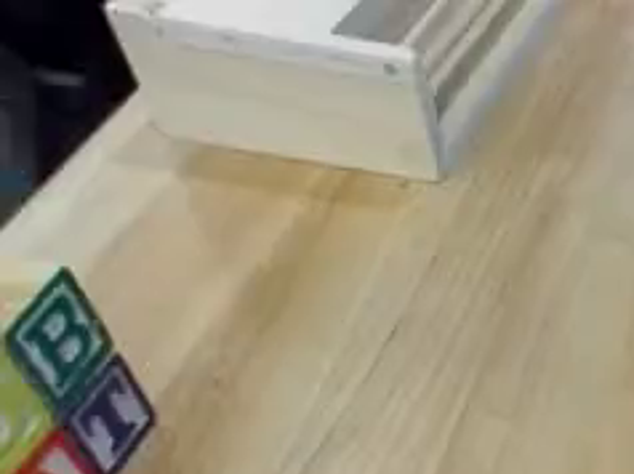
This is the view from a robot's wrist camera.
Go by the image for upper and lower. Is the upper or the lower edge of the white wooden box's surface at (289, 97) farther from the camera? lower
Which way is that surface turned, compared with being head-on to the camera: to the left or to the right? left
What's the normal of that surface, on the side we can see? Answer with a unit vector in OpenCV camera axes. [-0.44, 0.61, -0.67]
